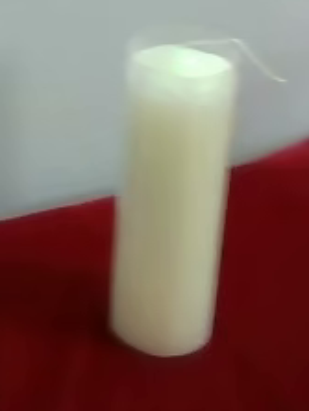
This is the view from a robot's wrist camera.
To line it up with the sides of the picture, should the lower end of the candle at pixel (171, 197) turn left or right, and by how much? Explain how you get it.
Ends: lower (155, 354); upper (188, 45)
Result: Turn it 6 deg right.
